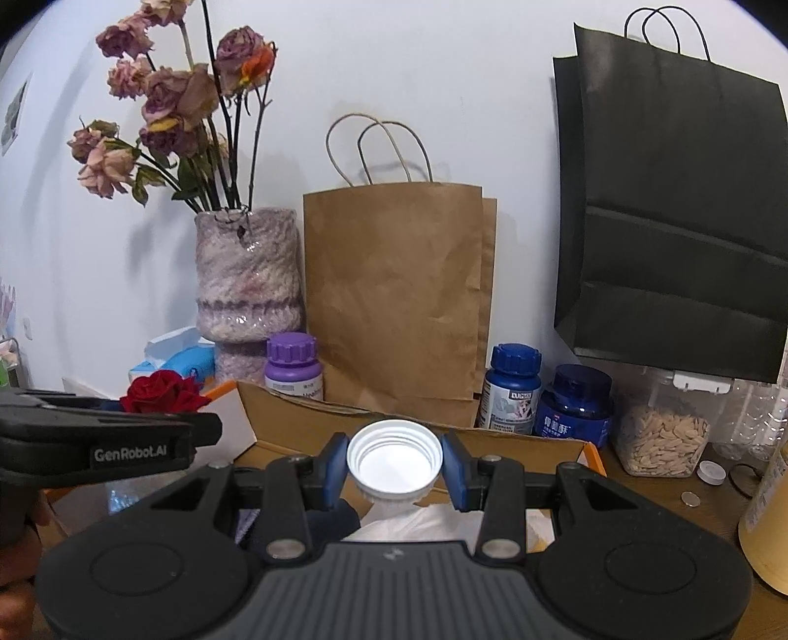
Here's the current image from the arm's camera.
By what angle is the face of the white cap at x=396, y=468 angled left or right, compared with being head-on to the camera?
1° right

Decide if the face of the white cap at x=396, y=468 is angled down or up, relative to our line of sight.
up

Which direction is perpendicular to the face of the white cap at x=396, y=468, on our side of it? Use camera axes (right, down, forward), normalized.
(0.01, -0.82, -0.57)

